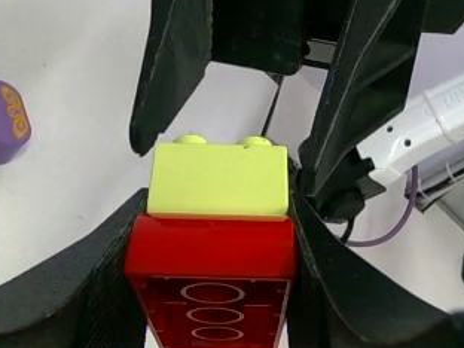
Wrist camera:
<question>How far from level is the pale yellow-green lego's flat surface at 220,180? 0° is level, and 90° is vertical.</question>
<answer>41 degrees</answer>
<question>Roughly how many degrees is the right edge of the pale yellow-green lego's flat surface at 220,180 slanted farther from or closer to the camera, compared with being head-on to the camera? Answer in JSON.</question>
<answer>{"direction": "closer", "degrees": 1}</answer>
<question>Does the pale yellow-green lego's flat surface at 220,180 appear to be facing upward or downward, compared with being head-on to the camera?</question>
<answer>Up</answer>
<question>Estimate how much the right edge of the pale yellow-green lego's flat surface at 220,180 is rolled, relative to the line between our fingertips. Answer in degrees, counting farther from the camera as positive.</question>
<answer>1</answer>
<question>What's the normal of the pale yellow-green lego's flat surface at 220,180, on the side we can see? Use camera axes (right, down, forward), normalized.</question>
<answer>[-0.01, -0.47, -0.88]</answer>
